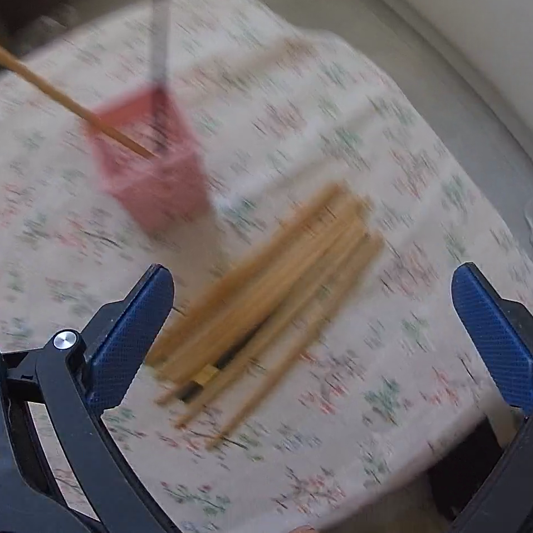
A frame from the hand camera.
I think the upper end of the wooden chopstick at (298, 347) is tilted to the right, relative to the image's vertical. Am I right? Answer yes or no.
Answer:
yes
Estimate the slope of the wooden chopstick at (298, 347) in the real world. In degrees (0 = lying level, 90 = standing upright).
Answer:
0 degrees
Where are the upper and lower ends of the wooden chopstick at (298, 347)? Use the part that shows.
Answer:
(380, 235) and (209, 451)
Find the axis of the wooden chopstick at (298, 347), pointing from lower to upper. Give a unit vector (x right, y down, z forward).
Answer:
(0.63, -0.75, 0.20)
